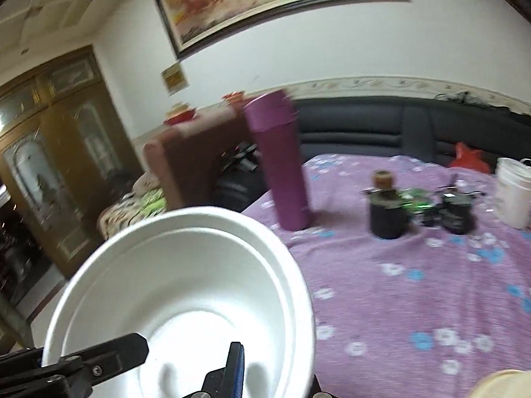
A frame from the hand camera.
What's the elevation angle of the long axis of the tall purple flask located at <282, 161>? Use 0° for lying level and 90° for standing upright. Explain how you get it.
Ends: upper <266, 93>; lower <296, 231>
Axis, lower to upper (right, down, forward): [-0.22, -0.88, -0.43]
Up: [-0.25, -0.87, -0.42]
Result: 88 degrees.
